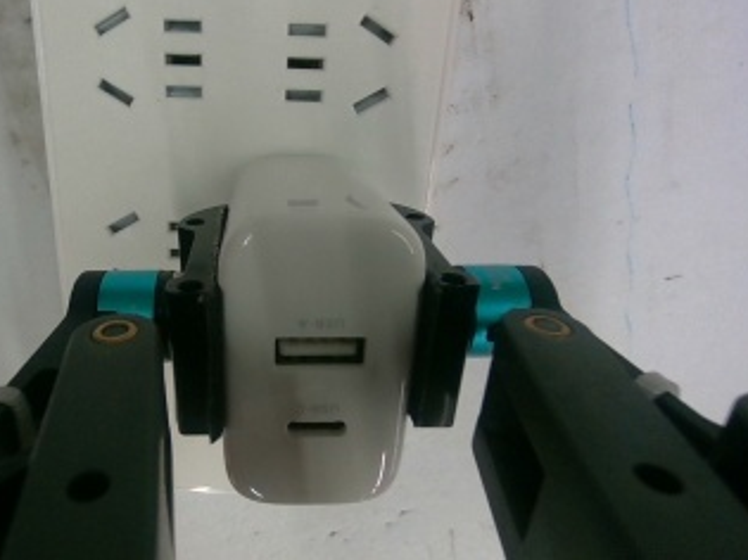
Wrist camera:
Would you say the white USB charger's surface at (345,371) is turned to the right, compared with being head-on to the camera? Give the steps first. Normal (right, down, forward): [0.21, 0.34, -0.92]
Result: yes
